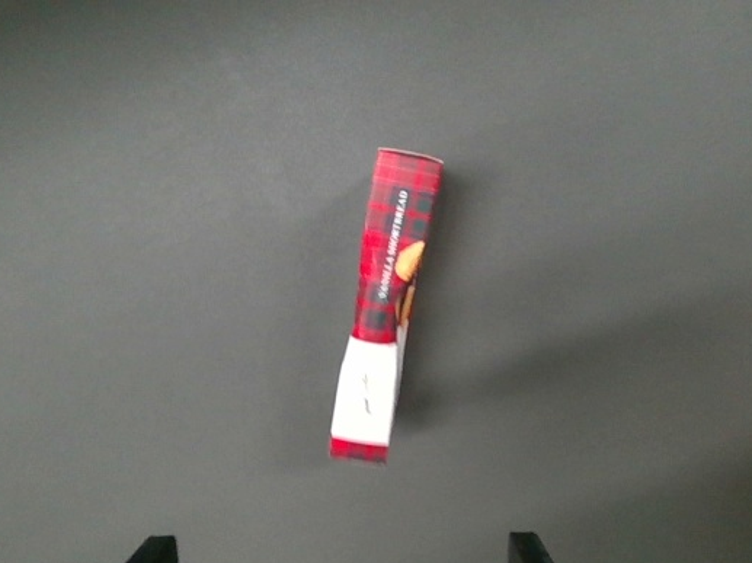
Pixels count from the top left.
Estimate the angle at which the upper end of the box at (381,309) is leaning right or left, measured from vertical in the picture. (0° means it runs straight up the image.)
11 deg right.
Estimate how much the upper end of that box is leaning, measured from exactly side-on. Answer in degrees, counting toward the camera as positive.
10
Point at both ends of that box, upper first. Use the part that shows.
(410,152) and (352,461)
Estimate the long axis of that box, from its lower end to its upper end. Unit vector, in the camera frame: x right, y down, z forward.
(0.18, -0.98, -0.11)
